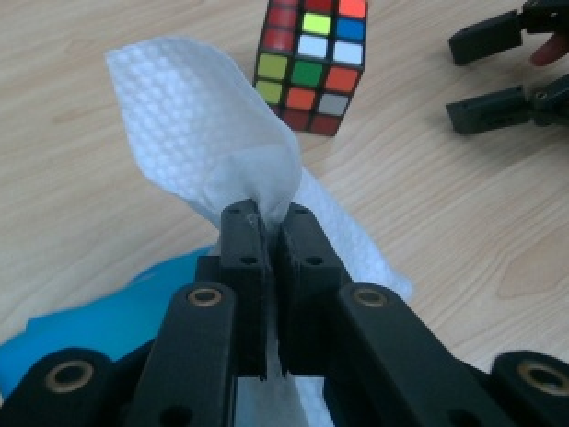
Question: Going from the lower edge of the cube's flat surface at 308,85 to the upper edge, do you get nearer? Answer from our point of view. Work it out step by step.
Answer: Normal (right, down, forward): (-0.11, 0.86, -0.51)
Result: Yep.

